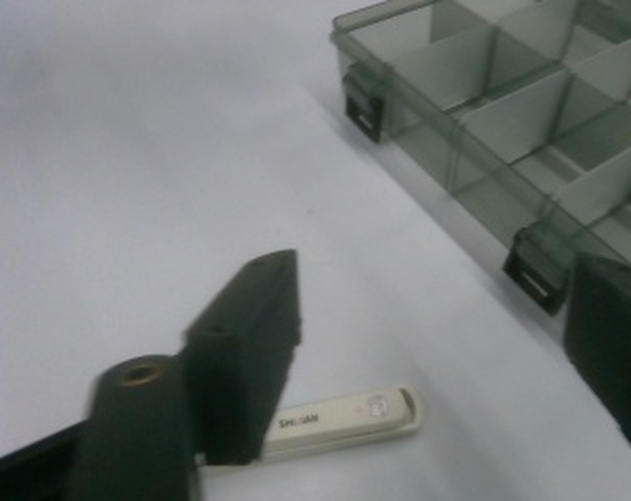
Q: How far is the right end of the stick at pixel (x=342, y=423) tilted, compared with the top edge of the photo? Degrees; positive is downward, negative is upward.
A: -11
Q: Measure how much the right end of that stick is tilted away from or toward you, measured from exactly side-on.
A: 4° away
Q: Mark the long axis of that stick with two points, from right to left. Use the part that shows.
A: (x=423, y=408) and (x=257, y=439)
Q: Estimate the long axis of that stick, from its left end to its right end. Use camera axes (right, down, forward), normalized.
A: x=0.99, y=-0.11, z=0.05
